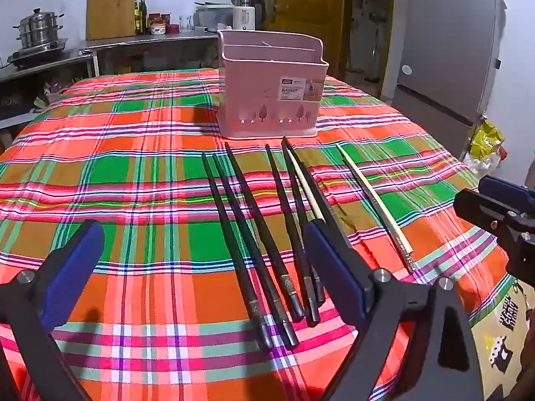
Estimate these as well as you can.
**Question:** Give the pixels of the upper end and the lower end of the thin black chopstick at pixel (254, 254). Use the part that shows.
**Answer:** (214, 158) and (293, 349)

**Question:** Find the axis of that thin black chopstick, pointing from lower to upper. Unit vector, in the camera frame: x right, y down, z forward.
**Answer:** [-0.37, -0.65, 0.66]

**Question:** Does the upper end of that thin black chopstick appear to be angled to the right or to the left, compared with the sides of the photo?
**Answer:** To the left.

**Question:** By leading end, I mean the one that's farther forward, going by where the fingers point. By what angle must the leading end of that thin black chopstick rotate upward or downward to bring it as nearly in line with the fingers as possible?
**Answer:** Turn it downward by 15°.

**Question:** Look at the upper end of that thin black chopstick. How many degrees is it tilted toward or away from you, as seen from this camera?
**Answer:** Away from me by 39°.

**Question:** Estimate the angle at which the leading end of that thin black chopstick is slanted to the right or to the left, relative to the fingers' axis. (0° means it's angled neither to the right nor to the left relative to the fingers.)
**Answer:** To the left by 11°.

